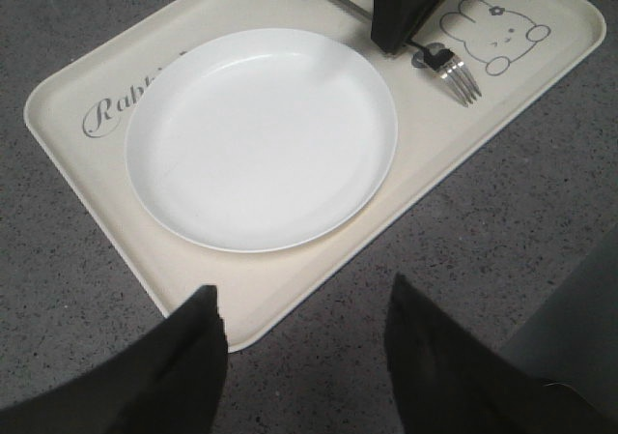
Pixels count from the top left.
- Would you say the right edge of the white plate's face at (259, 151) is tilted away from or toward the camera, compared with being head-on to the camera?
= Toward
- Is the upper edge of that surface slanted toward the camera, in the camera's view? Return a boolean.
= False
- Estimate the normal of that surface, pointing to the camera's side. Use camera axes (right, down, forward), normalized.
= (-0.10, -0.43, -0.90)
